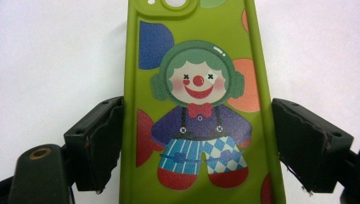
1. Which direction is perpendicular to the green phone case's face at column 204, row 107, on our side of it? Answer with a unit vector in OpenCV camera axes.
[0.03, -0.24, -0.97]
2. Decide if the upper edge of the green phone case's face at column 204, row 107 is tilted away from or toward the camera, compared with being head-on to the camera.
Away from the camera.
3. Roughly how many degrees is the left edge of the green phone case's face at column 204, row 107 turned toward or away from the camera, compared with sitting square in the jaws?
Toward the camera by 2°.
